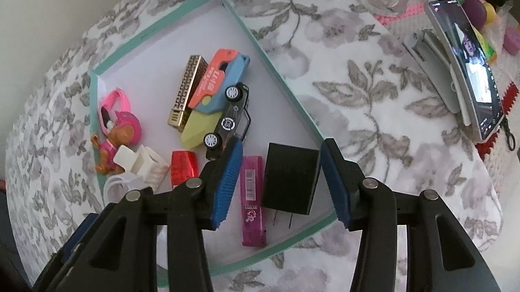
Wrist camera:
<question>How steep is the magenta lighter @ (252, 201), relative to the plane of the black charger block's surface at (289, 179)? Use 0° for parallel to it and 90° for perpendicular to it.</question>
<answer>5°</answer>
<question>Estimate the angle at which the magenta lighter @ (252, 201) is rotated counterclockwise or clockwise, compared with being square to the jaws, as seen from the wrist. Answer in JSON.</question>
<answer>{"direction": "CCW", "degrees": 3}</answer>
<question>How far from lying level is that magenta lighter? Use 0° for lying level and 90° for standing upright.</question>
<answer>1°</answer>
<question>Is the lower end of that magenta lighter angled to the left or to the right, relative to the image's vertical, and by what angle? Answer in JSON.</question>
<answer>{"direction": "right", "degrees": 1}</answer>
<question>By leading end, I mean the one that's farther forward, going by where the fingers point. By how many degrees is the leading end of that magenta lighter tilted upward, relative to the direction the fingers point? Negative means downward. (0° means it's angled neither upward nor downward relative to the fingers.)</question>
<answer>49</answer>
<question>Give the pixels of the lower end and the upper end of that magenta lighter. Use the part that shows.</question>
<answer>(254, 246) and (251, 155)</answer>
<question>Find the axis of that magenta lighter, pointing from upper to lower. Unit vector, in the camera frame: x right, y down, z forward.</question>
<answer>(0.00, 0.98, -0.18)</answer>
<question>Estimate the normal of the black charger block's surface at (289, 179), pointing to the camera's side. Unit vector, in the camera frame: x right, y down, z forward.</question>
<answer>(-0.24, -0.08, -0.97)</answer>
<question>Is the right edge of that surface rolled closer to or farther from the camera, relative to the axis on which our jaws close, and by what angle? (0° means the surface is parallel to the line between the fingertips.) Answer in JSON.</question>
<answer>{"direction": "closer", "degrees": 9}</answer>
